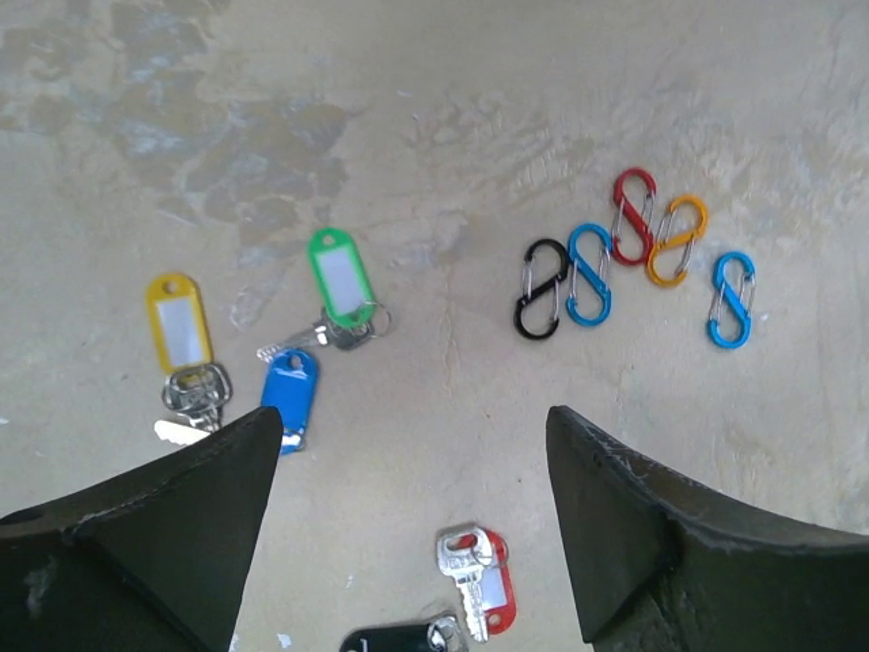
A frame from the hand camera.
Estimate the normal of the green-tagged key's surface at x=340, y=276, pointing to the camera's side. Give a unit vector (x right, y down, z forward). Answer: (0.10, -0.12, -0.99)
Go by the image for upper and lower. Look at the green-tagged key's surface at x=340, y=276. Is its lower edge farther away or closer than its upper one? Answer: Closer
